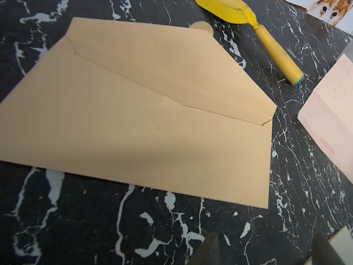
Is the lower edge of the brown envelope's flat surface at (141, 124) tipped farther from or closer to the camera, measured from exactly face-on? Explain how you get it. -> Normal (right, down, forward): (0.15, -0.42, -0.90)
Result: Closer to the camera.
